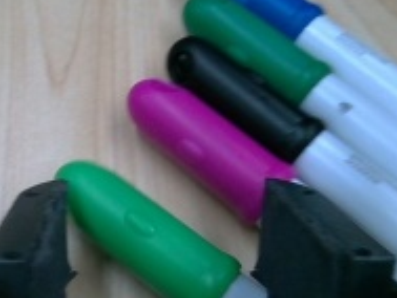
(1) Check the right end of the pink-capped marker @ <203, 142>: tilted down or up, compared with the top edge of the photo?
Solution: down
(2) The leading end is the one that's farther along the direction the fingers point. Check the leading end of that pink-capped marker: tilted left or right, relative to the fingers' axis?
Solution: left
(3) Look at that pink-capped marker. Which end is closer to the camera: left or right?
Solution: right
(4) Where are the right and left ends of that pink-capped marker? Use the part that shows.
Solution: <276, 199> and <132, 88>
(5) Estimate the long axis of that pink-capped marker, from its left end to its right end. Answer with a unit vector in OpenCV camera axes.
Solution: [0.76, 0.60, -0.25]
